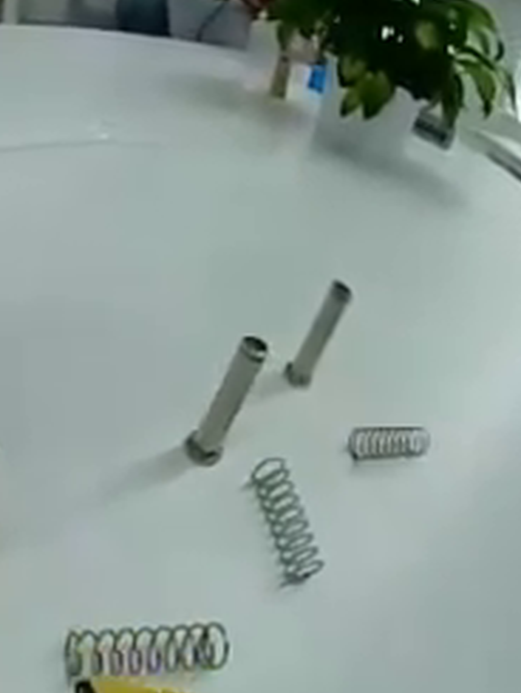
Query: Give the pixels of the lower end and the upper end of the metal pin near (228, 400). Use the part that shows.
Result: (195, 461) and (258, 338)
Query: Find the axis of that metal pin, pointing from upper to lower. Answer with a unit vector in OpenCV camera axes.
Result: (-0.39, 0.76, 0.53)
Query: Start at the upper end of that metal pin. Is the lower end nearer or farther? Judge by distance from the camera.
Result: farther
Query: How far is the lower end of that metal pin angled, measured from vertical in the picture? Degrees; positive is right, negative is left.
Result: -27
